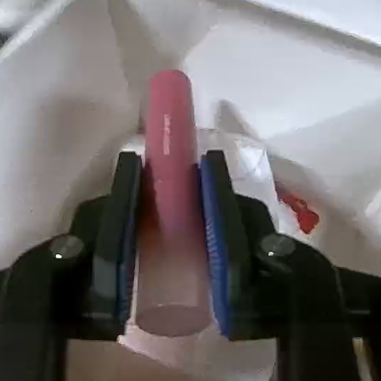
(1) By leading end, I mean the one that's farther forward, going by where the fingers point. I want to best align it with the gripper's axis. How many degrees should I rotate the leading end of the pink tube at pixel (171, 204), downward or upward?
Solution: turn it 27 degrees down
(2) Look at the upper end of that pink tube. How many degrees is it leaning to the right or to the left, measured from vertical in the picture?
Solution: 1 degree left
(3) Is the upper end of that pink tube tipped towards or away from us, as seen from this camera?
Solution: away
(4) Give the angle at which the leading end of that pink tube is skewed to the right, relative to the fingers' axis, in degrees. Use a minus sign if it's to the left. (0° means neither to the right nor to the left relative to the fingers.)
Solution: -1
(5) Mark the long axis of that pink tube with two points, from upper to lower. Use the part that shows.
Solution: (170, 70) and (173, 336)
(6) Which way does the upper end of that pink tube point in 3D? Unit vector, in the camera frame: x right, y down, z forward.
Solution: [-0.04, -0.87, 0.50]
